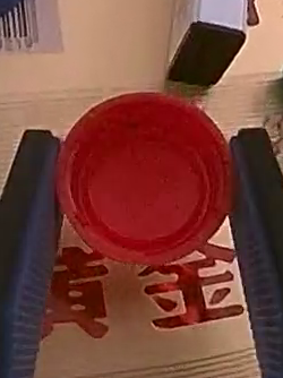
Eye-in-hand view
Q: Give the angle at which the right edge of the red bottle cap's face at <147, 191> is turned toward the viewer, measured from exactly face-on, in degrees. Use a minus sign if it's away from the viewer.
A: -2
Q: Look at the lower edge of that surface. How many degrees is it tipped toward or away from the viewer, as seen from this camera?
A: toward by 5°
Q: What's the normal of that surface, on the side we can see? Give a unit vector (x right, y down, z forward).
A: (0.02, -0.10, -0.99)
